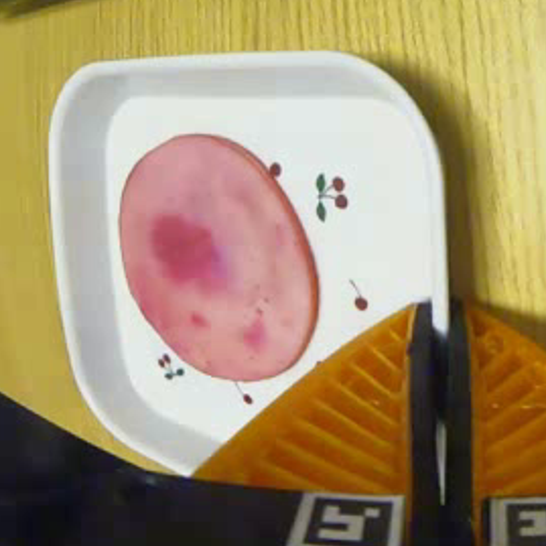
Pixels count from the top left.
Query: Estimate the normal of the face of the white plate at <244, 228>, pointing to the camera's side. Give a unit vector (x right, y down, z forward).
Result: x=-0.57, y=0.23, z=-0.79
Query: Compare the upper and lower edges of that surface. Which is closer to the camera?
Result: Upper.
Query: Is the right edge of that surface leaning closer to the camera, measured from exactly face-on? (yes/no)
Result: Yes.
